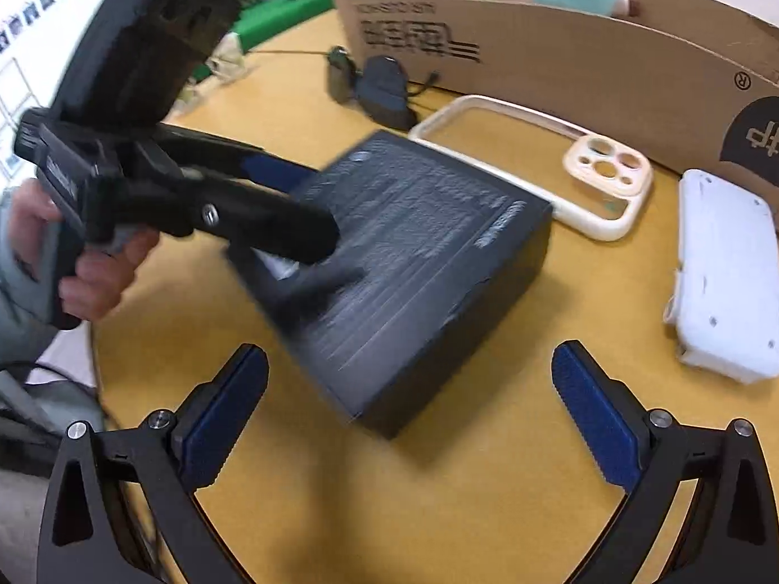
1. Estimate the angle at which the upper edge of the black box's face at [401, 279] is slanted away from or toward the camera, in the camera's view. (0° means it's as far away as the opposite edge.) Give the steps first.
Normal (right, down, forward): x=-0.25, y=-0.50, z=-0.83
Result: 33 degrees away from the camera
